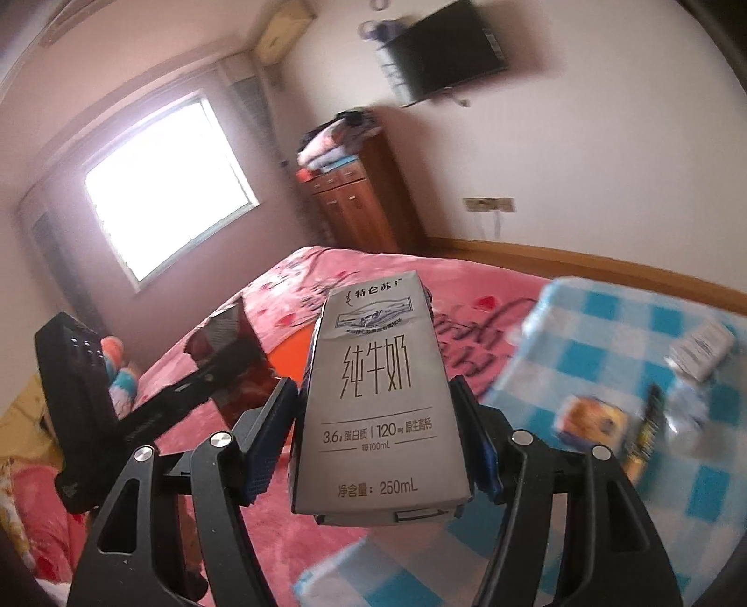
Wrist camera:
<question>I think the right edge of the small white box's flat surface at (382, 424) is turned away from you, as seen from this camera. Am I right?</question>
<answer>no</answer>
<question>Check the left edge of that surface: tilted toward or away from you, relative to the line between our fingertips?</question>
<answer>away from me</answer>
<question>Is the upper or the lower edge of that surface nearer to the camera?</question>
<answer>the lower edge</answer>
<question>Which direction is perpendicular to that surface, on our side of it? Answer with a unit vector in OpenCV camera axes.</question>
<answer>[-0.22, -0.75, -0.63]</answer>
